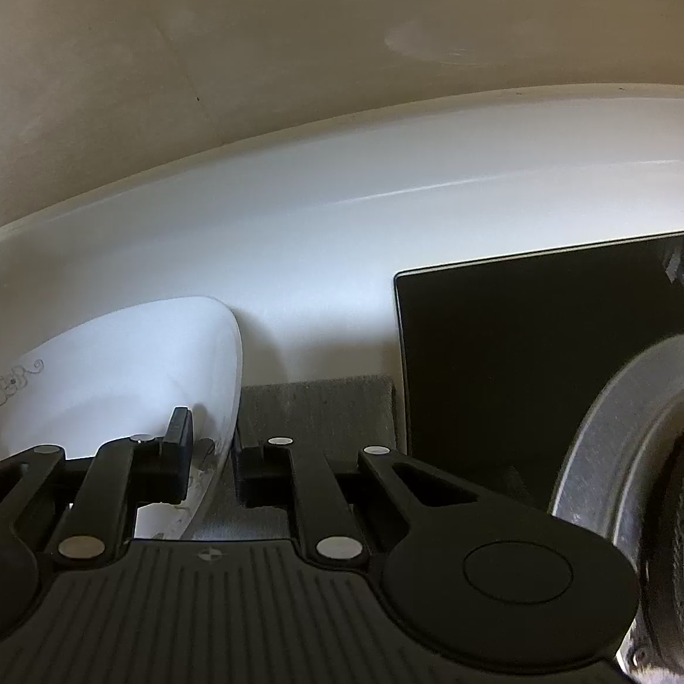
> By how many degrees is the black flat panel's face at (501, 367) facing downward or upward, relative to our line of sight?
30° upward.
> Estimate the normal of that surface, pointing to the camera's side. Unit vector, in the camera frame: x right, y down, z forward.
(-0.20, -0.55, -0.81)
